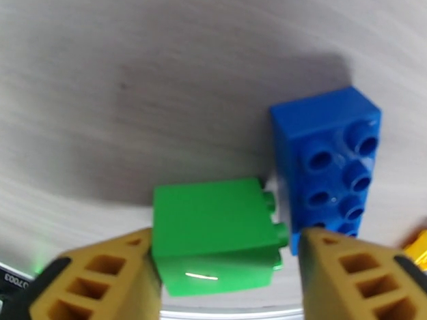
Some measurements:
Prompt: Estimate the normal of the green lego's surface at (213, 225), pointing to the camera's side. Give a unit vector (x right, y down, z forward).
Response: [-0.08, -0.81, -0.58]

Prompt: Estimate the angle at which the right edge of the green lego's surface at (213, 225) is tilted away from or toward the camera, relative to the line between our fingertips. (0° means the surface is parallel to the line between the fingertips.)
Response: 4° toward

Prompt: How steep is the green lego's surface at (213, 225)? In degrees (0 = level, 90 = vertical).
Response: 88°

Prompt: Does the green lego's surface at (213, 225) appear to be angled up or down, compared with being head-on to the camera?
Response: up

